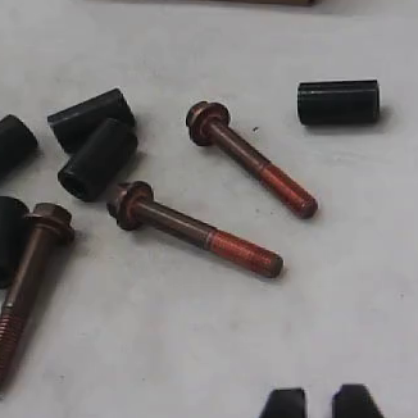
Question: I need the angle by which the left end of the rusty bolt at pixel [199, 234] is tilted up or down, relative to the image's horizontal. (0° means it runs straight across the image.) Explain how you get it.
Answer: Ends: left [112, 197]; right [281, 269]
Result: 23° up

